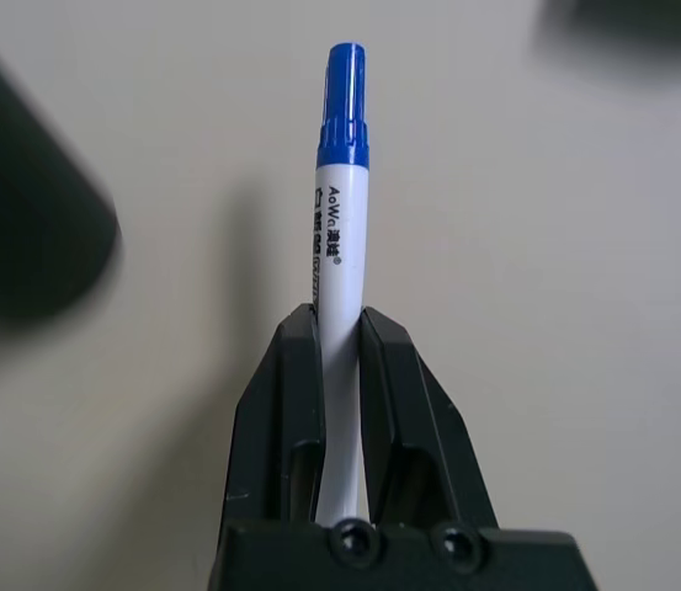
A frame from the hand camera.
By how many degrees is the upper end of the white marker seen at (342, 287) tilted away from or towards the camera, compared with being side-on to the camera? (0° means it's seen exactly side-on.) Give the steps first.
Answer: Ends: upper (342, 44); lower (340, 526)
Axis, lower to upper (right, down, forward): (0.00, -1.00, -0.08)
Result: towards by 5°
